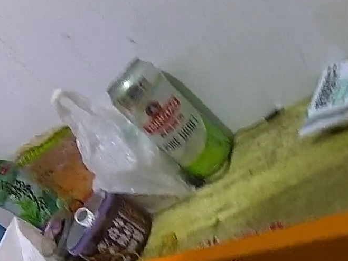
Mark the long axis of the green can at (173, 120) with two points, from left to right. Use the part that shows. (122, 71) and (226, 169)
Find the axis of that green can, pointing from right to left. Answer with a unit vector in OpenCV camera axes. [-0.72, -0.65, -0.26]
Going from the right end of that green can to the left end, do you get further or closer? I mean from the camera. Closer
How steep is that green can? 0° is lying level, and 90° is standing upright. 90 degrees
